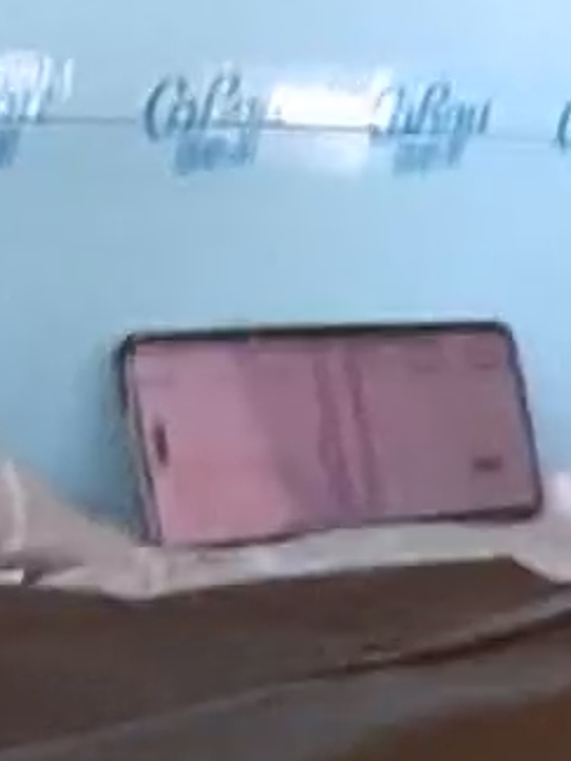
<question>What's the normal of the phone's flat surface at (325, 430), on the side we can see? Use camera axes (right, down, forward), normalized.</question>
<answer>x=0.48, y=-0.33, z=-0.81</answer>
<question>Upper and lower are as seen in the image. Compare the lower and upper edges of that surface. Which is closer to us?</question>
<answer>lower</answer>
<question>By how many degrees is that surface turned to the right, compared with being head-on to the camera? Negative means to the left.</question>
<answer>32</answer>
